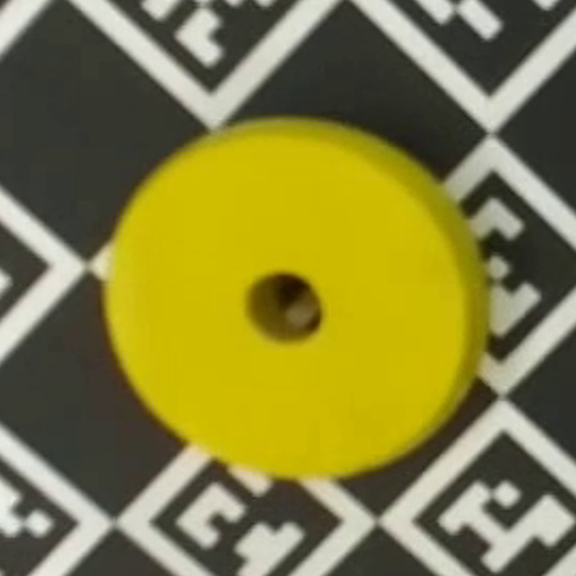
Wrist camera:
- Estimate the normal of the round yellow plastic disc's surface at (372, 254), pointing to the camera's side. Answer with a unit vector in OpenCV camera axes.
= x=-0.31, y=0.19, z=-0.93
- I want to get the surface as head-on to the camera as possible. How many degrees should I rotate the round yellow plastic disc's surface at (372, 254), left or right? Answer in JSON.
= {"turn": "right", "degrees": 15}
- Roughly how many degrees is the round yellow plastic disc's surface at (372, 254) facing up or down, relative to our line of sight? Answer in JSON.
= {"direction": "down", "degrees": 10}
